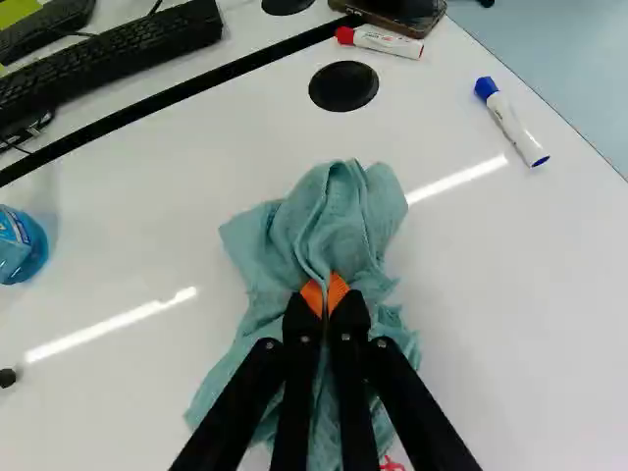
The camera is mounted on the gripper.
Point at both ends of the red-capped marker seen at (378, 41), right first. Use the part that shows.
(423, 50) and (335, 33)
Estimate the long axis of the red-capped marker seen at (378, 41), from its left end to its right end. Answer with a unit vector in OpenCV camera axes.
(0.87, 0.39, -0.30)
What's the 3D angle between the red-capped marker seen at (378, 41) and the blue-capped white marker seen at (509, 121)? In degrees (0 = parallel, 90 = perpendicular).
47 degrees
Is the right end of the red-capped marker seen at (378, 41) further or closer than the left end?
closer
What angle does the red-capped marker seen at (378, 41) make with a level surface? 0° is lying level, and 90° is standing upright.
1 degree
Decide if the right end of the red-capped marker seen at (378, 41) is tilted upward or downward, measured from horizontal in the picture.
down
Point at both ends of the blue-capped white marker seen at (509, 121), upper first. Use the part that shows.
(478, 79) and (540, 164)
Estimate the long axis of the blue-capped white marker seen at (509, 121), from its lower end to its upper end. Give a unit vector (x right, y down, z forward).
(-0.26, -0.89, 0.36)
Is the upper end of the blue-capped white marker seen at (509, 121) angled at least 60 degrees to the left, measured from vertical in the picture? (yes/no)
no
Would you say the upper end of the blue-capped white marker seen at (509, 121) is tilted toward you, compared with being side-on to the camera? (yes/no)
no
